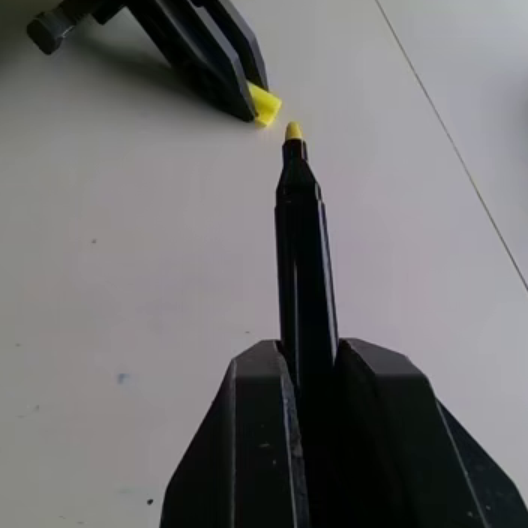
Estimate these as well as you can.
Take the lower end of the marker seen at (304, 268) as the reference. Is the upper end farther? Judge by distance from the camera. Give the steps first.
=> Ends: upper (294, 124); lower (314, 408)
Axis, lower to upper (right, down, forward): [-0.02, -0.79, 0.61]
Result: yes
